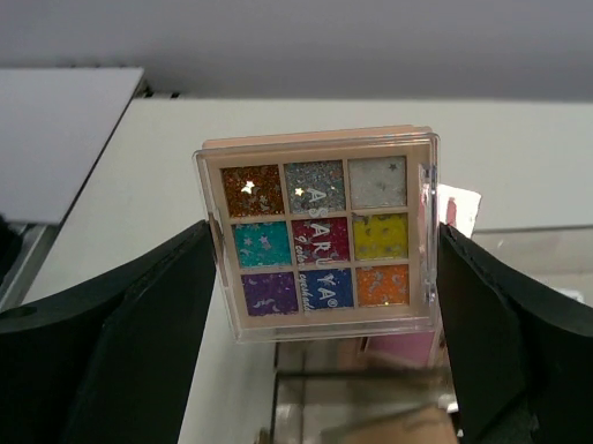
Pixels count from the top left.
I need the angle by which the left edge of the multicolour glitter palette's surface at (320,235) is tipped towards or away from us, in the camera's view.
0°.

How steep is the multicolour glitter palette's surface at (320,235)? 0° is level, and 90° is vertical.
54°.

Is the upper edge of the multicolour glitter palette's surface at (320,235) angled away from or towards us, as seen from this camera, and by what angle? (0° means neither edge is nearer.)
24° towards.

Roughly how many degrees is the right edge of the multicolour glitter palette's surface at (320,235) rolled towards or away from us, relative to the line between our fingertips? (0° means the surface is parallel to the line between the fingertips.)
3° away.

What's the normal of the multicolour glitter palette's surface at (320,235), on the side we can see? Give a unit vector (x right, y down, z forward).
x=-0.06, y=0.38, z=-0.92

